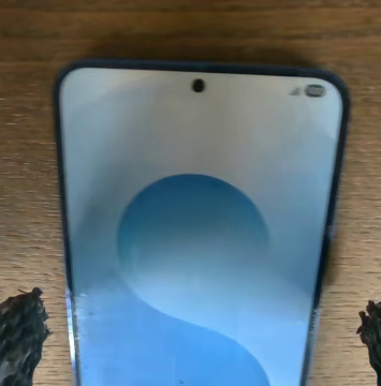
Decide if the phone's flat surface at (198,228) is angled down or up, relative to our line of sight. down
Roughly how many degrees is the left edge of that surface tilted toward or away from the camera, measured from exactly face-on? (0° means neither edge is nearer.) 5° away from the camera
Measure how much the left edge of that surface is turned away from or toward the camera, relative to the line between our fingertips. 2° away from the camera
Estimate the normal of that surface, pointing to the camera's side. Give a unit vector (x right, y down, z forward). (-0.10, 0.25, -0.96)
